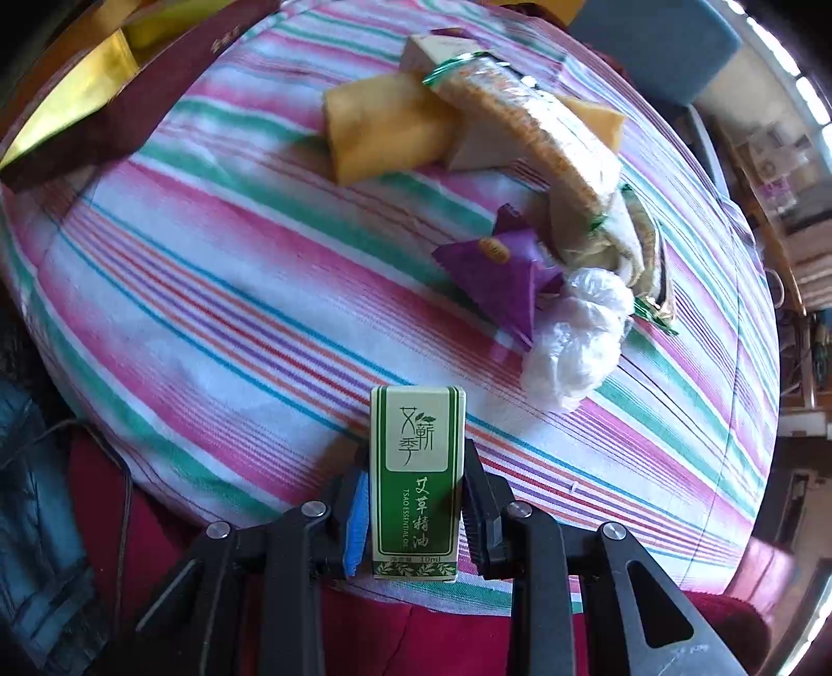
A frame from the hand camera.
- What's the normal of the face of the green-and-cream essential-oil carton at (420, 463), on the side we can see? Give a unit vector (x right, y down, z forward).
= (0.00, -0.20, -0.98)
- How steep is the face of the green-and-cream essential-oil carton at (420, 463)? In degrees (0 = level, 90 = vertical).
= 12 degrees
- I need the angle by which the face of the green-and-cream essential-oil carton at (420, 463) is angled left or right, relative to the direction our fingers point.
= 1 degree left
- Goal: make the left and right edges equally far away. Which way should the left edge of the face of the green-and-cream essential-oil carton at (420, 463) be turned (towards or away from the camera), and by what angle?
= Turn it 1 degree away from the camera
